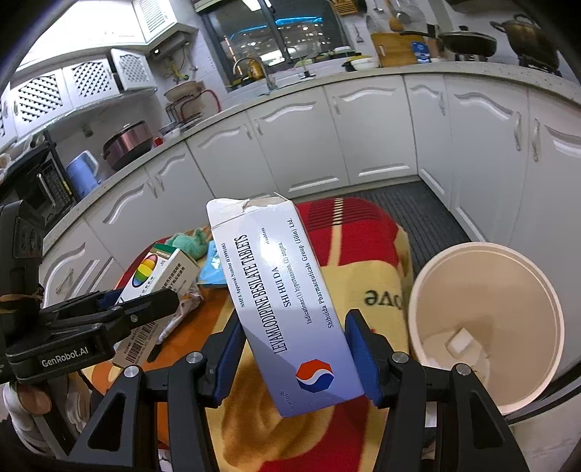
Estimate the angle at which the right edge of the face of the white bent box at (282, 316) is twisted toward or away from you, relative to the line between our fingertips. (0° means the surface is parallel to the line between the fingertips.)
Toward by 3 deg.
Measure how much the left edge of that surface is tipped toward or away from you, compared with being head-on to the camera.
Away by 5 deg.
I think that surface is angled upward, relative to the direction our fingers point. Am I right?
Yes.
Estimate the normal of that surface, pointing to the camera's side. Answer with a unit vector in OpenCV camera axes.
x=-0.06, y=-0.24, z=-0.97
